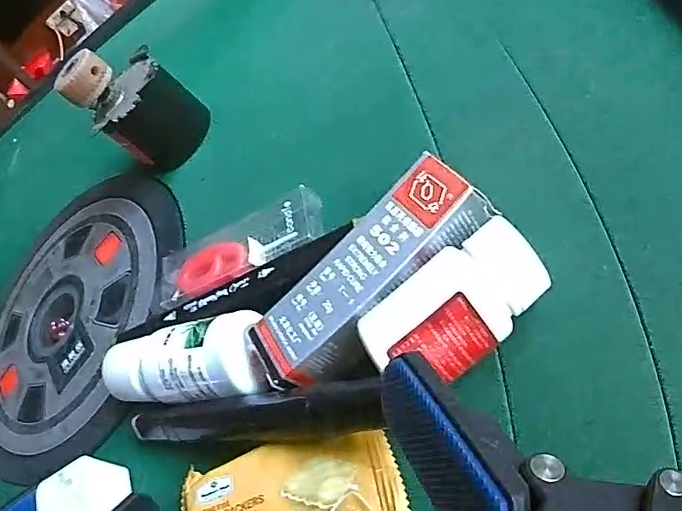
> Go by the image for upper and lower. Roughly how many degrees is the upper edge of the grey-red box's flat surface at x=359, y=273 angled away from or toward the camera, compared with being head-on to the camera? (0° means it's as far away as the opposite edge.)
away from the camera by 27 degrees
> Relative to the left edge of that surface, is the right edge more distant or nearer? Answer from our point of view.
nearer
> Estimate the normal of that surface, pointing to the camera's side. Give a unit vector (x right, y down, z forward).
(-0.50, -0.43, -0.75)
